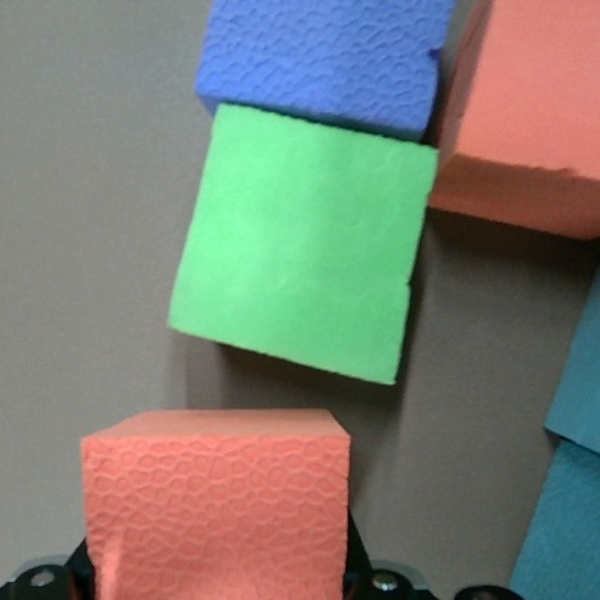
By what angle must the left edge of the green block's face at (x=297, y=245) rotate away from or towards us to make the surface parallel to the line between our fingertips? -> turn it 7° towards us
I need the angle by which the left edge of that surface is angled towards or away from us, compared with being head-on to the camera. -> 3° away
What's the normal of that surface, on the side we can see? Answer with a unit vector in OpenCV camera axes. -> x=-0.05, y=-0.05, z=-1.00
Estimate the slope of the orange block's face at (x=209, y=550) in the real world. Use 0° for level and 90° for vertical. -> 6°
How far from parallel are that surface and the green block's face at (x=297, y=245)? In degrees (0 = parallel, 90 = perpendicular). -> 6°
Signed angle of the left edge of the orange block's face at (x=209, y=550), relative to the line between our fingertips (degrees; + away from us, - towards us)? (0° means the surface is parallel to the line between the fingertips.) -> 1
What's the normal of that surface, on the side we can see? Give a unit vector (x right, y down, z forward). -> x=0.05, y=-0.05, z=-1.00
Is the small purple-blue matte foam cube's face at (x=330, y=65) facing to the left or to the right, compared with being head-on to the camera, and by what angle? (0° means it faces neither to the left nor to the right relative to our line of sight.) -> 1° left
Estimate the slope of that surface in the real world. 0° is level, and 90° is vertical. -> 1°
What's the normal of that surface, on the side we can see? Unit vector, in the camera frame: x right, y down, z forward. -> x=-0.05, y=-0.05, z=-1.00
